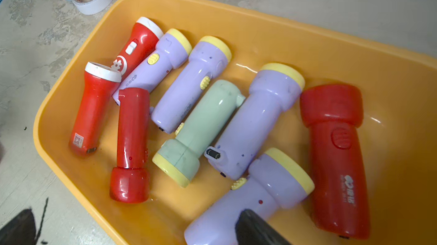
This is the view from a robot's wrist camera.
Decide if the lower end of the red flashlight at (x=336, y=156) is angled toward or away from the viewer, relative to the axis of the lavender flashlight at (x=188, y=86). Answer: Away
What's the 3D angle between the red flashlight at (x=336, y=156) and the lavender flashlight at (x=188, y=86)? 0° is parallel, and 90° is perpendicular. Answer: 32 deg
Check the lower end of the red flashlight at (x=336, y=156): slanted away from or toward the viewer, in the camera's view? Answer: Toward
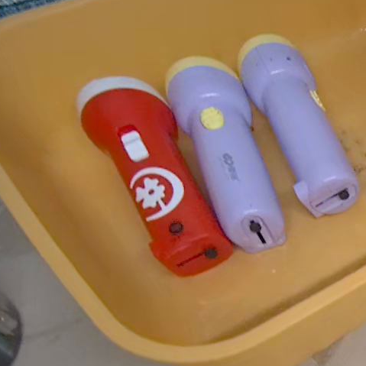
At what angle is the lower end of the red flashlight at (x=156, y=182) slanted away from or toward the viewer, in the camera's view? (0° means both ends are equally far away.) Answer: Toward by 39 deg
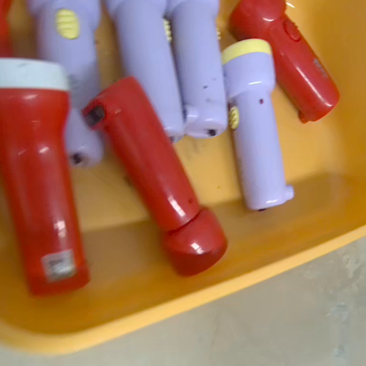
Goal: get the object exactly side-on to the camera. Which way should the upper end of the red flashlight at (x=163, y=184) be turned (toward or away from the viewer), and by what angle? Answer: Turn it away from the viewer by 8 deg
